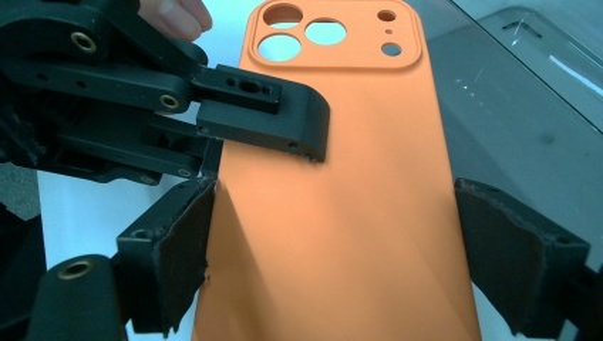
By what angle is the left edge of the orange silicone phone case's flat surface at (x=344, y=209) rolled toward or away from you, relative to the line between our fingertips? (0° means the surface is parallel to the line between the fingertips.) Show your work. Normal (right, down, forward): [-0.05, -0.42, -0.91]
Line between the fingertips: [1.00, 0.01, 0.01]
Result: Away by 3 deg.
